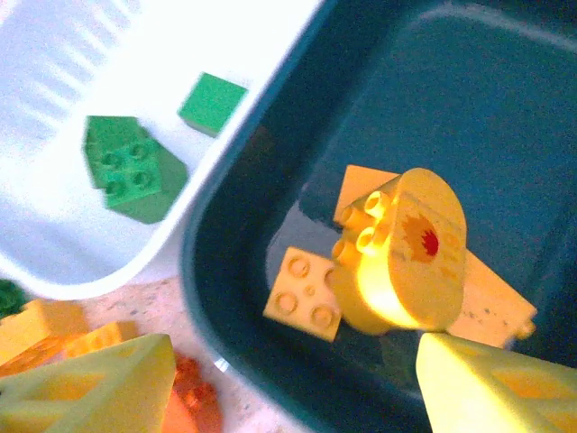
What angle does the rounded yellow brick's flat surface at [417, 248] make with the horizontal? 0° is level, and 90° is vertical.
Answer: 37 degrees
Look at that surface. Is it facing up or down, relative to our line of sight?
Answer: Up
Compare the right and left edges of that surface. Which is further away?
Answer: The right edge
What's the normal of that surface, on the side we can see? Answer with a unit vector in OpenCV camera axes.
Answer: (0.44, -0.27, -0.86)
